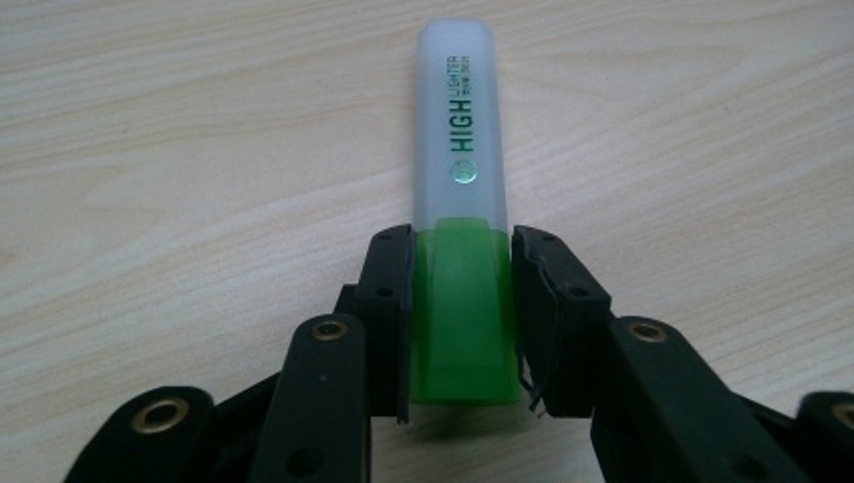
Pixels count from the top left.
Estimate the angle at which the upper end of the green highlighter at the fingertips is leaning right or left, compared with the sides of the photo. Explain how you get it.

Ends: upper <457, 19>; lower <467, 403>
Result: 1 deg left

